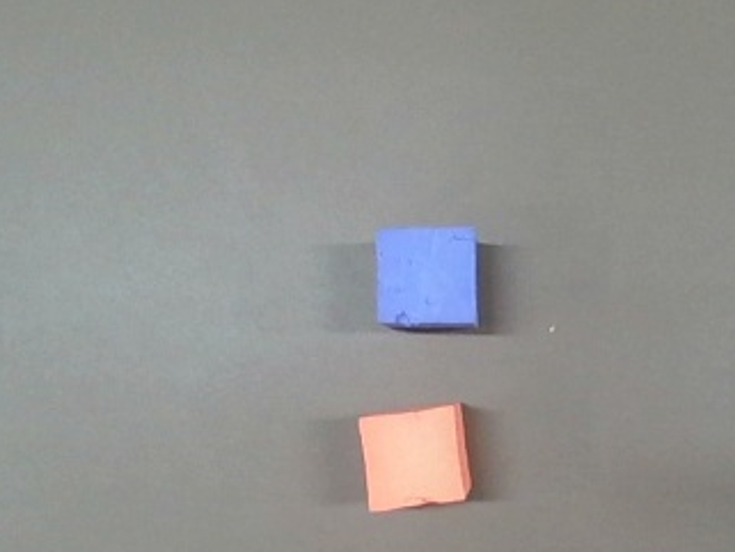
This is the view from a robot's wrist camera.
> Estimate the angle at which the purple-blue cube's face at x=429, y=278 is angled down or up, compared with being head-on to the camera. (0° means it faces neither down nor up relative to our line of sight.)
up by 8°
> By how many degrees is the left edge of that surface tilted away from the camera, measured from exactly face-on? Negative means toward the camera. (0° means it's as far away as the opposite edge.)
4
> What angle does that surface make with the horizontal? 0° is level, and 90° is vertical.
2°
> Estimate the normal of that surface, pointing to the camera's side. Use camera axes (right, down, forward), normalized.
[-0.14, -0.14, -0.98]
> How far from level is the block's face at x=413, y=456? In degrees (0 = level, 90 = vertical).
2°
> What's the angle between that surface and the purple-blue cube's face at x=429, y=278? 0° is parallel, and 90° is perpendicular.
0°
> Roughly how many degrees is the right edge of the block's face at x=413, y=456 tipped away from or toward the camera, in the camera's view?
toward the camera by 5°
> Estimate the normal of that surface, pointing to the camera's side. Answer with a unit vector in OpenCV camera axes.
[-0.13, -0.14, -0.98]
